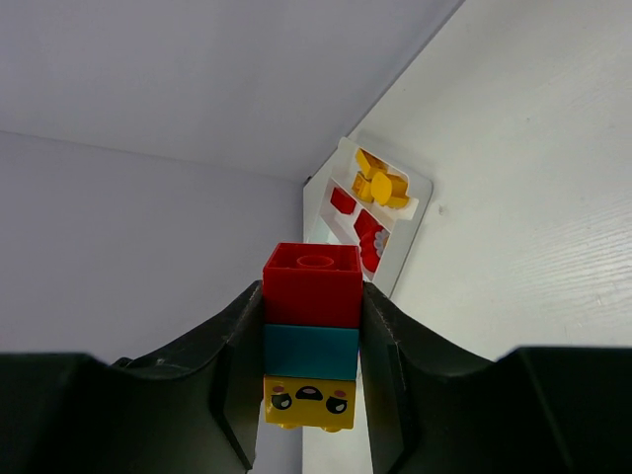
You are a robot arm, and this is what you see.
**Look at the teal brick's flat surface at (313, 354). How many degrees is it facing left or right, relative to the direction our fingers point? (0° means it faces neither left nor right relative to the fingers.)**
1° left

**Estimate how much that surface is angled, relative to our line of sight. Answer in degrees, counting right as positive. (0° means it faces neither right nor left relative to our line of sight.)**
-2

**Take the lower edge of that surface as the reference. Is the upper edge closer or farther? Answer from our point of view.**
closer

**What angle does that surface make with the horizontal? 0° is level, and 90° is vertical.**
69°

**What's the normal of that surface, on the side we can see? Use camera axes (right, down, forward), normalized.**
(-0.02, 0.21, -0.98)

